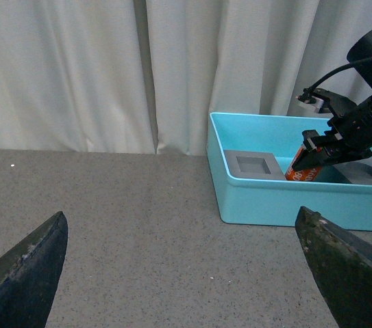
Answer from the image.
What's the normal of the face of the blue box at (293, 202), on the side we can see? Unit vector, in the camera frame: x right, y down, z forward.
x=0.03, y=0.65, z=-0.76

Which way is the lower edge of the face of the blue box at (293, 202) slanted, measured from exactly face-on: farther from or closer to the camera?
Farther.

